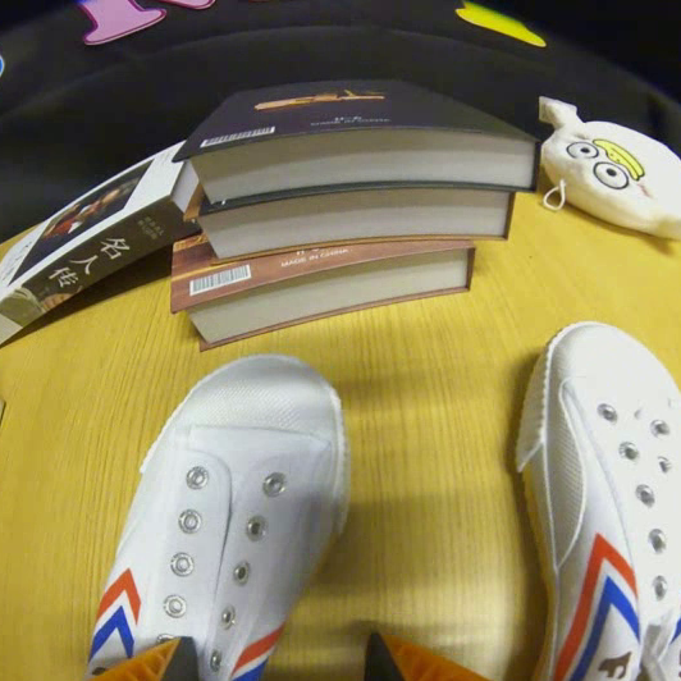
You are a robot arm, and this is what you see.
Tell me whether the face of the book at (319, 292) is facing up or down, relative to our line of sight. Down.
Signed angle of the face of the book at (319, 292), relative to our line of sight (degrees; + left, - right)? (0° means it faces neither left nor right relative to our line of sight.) -14
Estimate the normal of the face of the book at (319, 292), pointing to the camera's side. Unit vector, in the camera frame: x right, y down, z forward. x=0.22, y=0.69, z=-0.69
